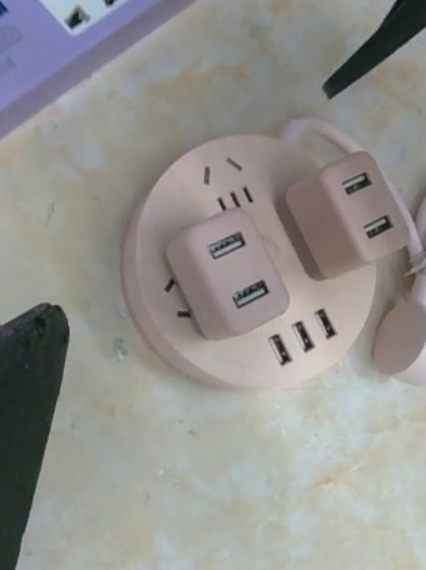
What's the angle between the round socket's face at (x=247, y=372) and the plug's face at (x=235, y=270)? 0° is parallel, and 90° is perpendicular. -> 10°
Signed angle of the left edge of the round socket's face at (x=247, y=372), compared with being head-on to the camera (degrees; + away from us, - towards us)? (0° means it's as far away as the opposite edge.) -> -20
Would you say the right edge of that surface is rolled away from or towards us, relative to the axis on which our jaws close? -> away from us
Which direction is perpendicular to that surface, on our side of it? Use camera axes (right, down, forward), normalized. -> x=0.29, y=-0.17, z=-0.94
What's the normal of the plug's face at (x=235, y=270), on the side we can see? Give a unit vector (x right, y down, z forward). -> x=0.16, y=-0.06, z=-0.98
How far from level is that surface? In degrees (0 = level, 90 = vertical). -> 9°
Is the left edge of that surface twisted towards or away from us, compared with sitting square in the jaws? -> towards us
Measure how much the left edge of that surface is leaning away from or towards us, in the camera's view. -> 11° towards us
